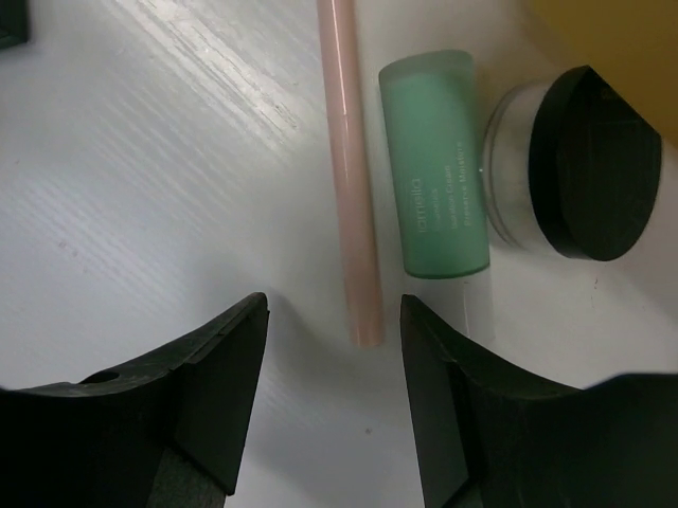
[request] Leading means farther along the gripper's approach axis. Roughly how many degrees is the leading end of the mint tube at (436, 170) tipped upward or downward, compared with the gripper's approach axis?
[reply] 47° up
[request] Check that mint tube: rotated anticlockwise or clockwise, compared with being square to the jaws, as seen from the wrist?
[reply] Anticlockwise
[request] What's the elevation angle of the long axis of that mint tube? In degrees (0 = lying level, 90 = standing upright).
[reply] 5°
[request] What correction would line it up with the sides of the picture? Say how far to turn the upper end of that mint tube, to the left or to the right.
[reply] Turn it 7° right
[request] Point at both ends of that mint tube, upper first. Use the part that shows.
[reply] (422, 54) and (449, 278)
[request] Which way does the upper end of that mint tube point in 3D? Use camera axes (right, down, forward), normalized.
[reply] x=-0.15, y=-0.98, z=-0.13
